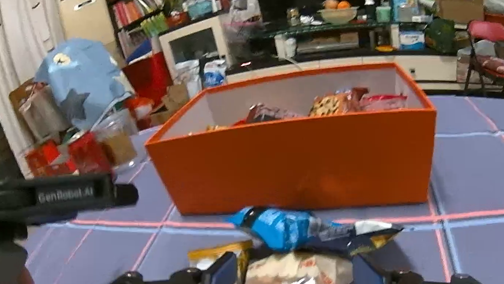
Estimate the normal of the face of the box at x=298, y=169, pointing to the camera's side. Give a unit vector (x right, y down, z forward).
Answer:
x=-0.25, y=0.50, z=-0.83
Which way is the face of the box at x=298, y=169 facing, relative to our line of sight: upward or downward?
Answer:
downward
